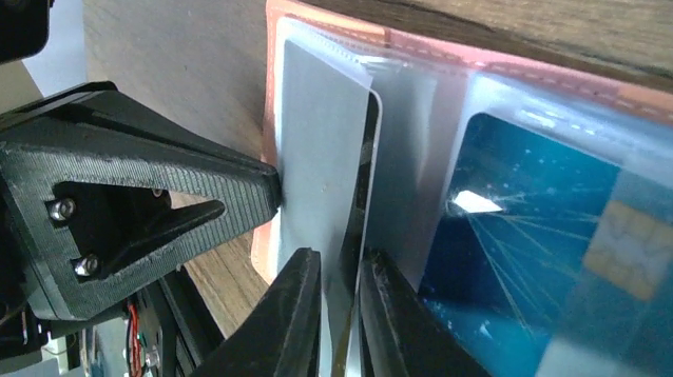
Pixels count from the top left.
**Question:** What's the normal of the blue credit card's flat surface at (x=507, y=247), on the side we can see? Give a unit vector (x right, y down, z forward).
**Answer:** x=-0.82, y=0.16, z=-0.54

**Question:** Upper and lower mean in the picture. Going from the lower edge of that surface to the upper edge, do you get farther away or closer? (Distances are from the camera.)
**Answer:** Closer

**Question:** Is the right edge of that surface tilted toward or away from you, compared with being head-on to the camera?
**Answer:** Toward

